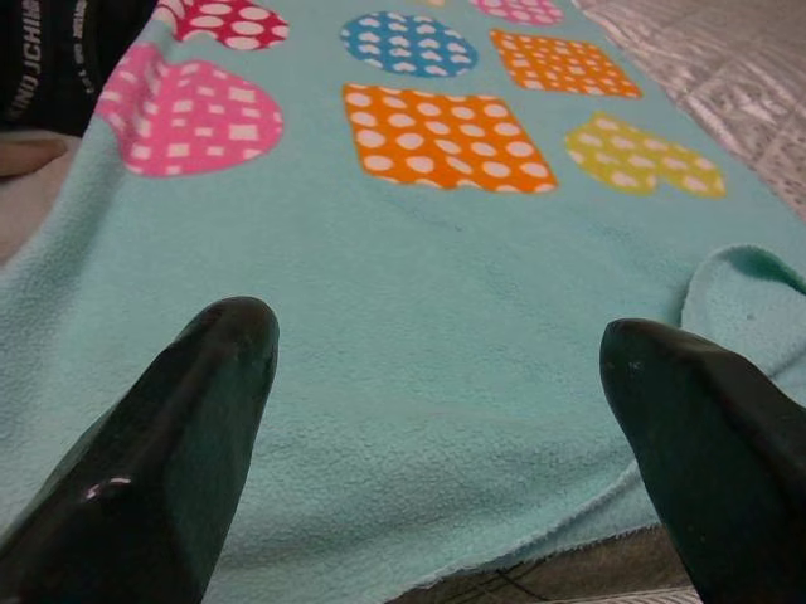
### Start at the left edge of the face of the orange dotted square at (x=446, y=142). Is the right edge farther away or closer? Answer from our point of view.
farther away

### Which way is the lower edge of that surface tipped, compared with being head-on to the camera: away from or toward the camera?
toward

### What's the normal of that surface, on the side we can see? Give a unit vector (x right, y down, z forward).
[0.17, -0.68, -0.71]

